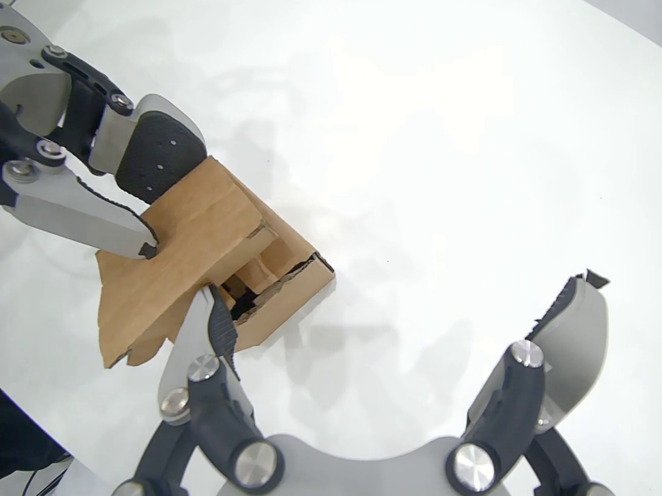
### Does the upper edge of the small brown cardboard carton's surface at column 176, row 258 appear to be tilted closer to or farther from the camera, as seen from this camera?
farther

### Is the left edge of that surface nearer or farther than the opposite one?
farther

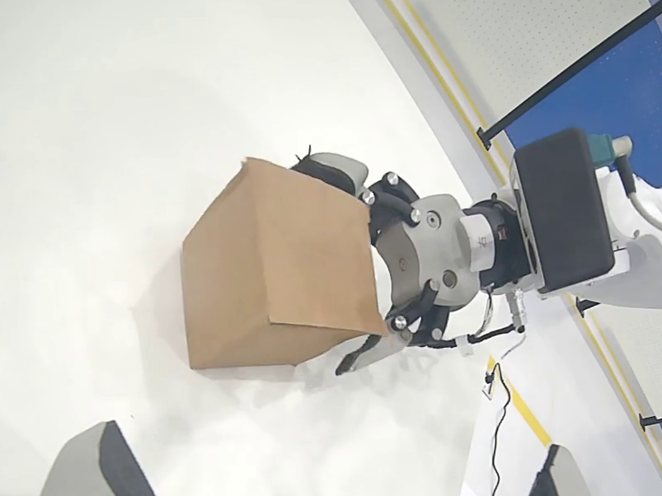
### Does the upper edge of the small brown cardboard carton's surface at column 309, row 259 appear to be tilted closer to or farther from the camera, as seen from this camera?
farther

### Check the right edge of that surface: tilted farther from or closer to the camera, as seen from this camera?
farther

